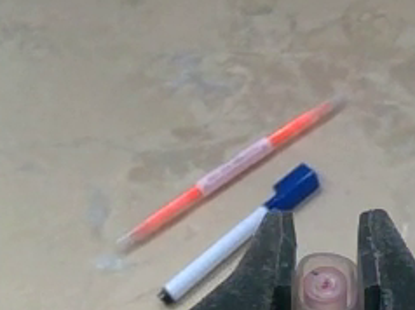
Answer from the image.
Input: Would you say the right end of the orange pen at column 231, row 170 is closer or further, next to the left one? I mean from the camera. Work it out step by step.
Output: Ends: right column 340, row 97; left column 118, row 246
Axis, left to right (right, down, forward): x=0.82, y=-0.54, z=0.17
Result: further
